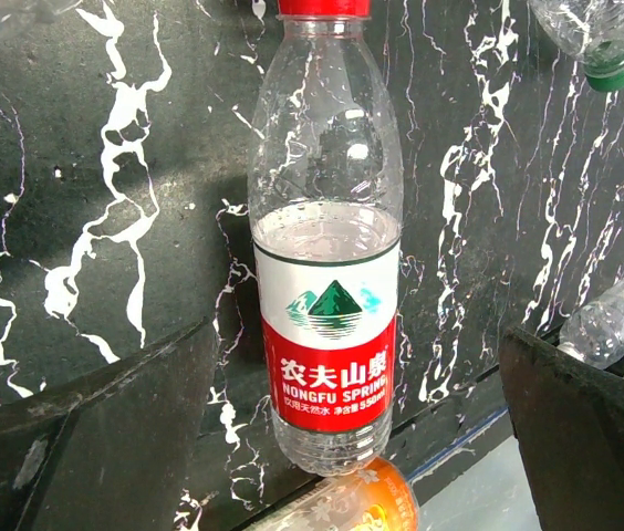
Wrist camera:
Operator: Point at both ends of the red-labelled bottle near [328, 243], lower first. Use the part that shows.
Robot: [335, 475] and [321, 0]
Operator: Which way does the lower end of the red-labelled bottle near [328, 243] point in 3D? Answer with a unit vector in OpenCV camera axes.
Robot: [0.04, 0.93, 0.37]
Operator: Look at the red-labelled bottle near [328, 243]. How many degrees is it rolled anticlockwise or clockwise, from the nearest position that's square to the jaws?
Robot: 0 degrees
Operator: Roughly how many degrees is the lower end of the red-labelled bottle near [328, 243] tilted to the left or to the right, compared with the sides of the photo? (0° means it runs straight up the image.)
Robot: 2 degrees to the right
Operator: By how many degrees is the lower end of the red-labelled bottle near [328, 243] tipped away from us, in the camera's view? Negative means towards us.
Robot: 24
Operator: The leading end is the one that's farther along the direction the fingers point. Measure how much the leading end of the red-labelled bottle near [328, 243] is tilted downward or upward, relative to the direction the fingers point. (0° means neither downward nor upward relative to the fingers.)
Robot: 62 degrees upward
